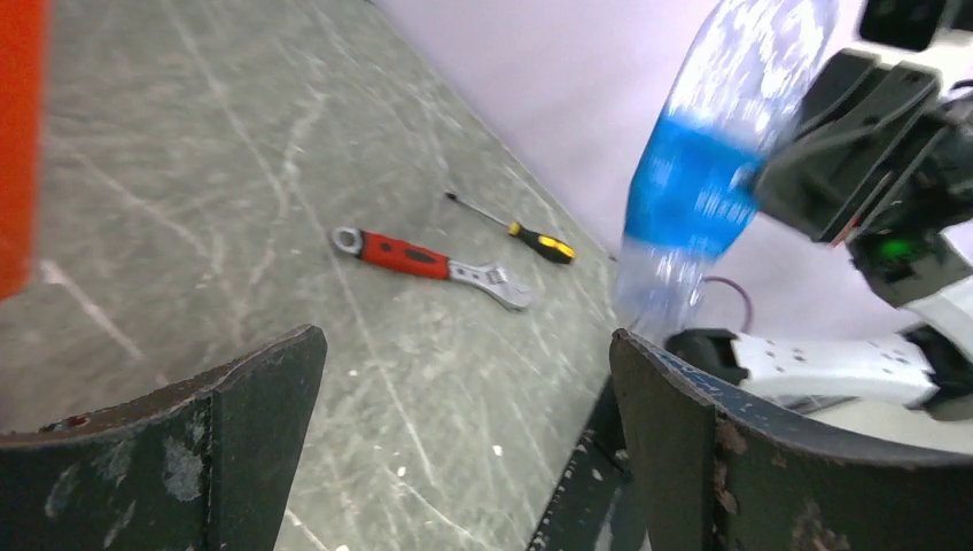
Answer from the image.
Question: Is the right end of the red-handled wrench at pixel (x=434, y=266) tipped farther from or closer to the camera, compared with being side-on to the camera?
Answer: Farther.

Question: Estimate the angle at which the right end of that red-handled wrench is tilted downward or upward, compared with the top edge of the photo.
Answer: Down by 16°.

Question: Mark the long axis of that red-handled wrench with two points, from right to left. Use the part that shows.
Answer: (x=535, y=294) and (x=330, y=236)

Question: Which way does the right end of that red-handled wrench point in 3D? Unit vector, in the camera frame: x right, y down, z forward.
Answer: (0.82, 0.24, 0.53)

